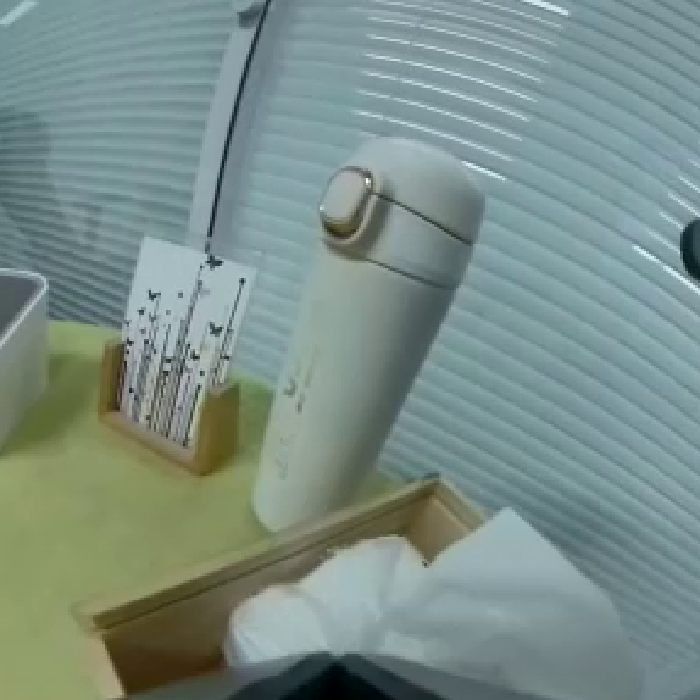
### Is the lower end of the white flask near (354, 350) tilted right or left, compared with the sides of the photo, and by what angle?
Left by 21°.

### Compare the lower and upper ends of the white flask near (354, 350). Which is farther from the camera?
Lower.

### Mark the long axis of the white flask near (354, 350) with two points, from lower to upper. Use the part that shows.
(286, 533) and (433, 147)

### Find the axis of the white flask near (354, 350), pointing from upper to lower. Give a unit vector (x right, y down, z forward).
x=-0.33, y=0.89, z=0.31

